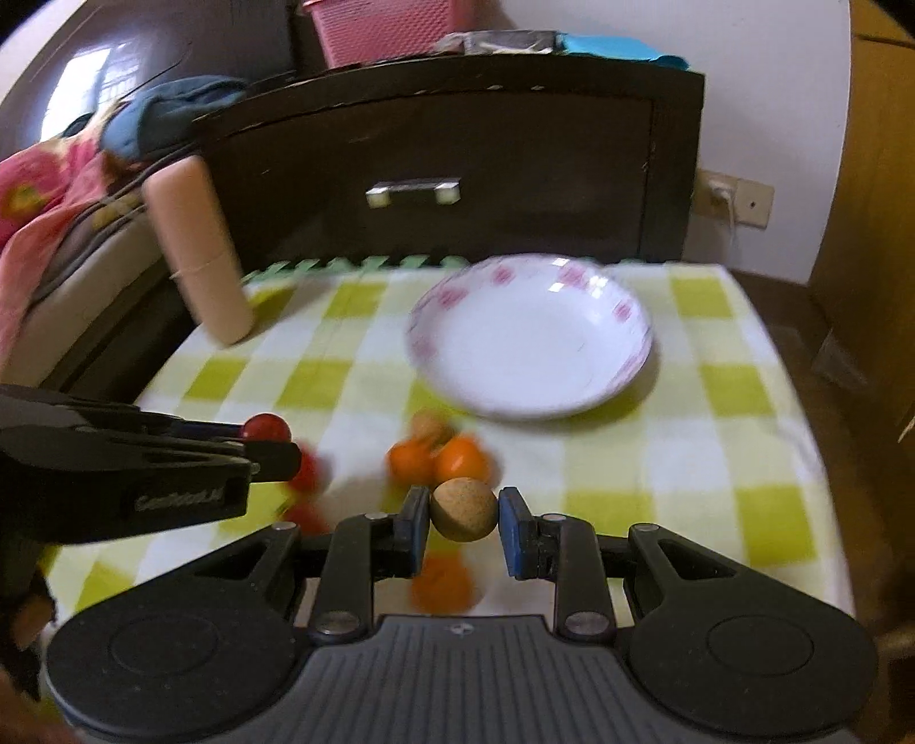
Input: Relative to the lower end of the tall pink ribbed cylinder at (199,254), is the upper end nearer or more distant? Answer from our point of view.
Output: nearer
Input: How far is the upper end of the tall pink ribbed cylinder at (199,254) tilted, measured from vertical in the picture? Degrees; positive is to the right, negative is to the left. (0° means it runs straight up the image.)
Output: -21
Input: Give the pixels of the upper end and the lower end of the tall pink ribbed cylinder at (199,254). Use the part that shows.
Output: (168,165) and (237,342)
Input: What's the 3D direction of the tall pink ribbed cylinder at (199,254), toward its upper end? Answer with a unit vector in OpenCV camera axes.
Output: [-0.07, -0.74, -0.67]
